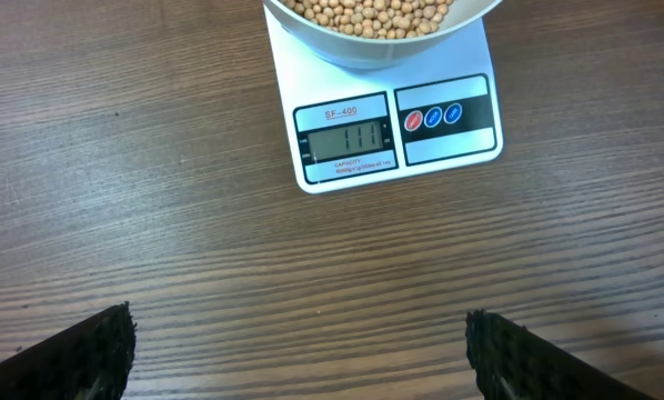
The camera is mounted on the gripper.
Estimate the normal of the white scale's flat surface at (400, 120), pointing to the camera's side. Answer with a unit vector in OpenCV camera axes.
x=0.06, y=0.05, z=-1.00
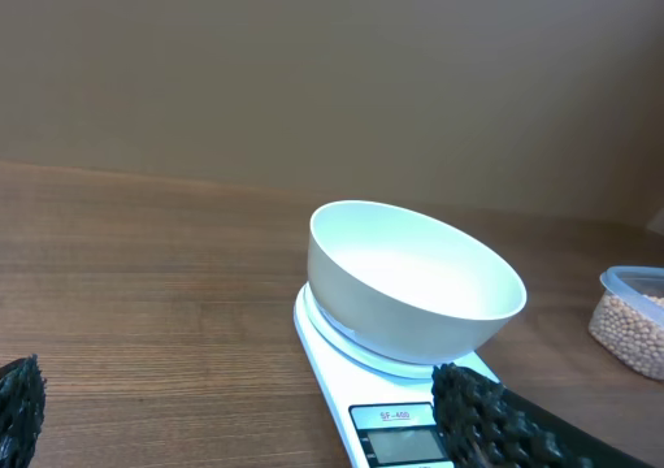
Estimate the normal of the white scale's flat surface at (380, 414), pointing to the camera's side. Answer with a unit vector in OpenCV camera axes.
x=0.27, y=-0.82, z=-0.51
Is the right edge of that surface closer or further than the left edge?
Further.
